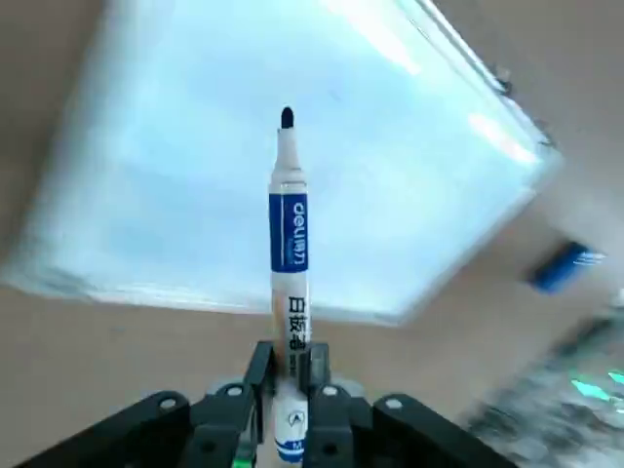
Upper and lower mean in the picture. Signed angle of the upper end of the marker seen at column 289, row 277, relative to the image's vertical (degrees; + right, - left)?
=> -1
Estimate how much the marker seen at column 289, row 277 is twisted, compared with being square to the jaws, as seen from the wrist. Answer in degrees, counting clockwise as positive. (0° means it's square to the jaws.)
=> 0
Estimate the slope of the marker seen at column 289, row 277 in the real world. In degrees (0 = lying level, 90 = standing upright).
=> 34 degrees
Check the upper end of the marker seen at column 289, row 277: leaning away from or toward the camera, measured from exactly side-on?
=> toward
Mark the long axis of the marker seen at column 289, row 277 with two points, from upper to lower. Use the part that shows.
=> column 286, row 107 and column 291, row 463
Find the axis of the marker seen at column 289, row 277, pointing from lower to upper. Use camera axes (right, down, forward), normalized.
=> [0.00, -0.99, -0.17]
